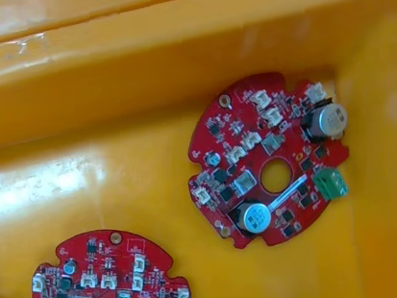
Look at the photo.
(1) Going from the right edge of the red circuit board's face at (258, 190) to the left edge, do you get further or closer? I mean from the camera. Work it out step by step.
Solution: Normal (right, down, forward): [0.25, -0.08, -0.96]
Result: closer
